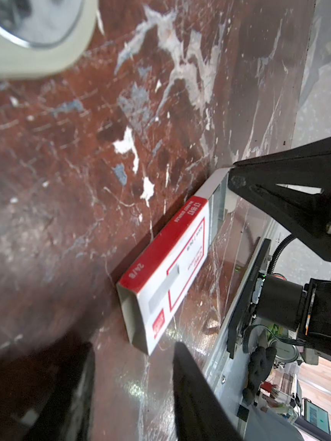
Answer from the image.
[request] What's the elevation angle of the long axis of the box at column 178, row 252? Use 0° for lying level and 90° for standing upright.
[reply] 1°
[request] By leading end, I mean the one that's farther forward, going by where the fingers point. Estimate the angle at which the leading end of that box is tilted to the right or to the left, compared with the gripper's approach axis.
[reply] Right by 35°
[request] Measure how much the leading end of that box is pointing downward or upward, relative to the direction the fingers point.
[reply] Up by 15°
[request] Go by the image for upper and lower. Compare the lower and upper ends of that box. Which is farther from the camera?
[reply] Upper
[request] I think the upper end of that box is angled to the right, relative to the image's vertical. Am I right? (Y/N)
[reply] Y
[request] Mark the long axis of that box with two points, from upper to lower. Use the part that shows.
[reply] column 231, row 170 and column 124, row 337
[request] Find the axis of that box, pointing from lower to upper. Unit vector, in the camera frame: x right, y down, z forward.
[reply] x=0.47, y=-0.58, z=0.67
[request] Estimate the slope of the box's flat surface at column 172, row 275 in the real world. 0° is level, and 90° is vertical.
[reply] 1°
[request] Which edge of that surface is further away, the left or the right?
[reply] Right
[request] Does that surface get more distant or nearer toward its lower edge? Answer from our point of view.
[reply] More distant
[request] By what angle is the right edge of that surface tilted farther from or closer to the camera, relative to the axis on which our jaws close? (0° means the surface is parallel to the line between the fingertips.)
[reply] Farther by 53°
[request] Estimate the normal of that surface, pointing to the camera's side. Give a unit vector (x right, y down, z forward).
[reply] x=0.87, y=0.21, z=-0.44
